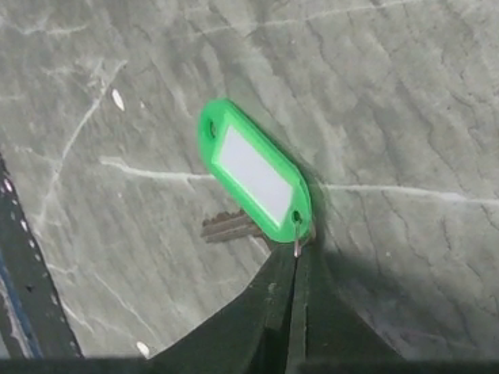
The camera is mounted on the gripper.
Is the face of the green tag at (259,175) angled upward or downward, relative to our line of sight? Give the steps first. Normal (right, down, forward): (-0.74, 0.19, -0.65)
Result: Down
